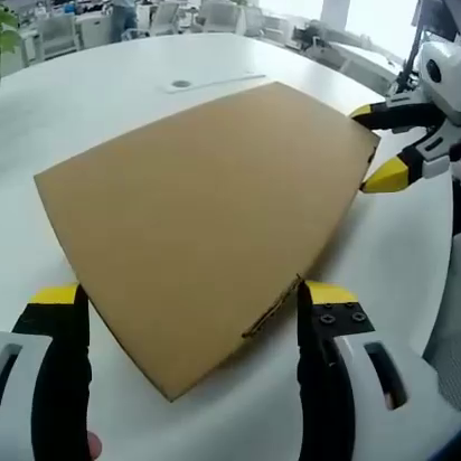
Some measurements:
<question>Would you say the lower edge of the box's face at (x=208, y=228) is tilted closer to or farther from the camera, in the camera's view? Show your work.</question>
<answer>Normal (right, down, forward): (0.19, -0.54, -0.82)
Result: Closer.</answer>
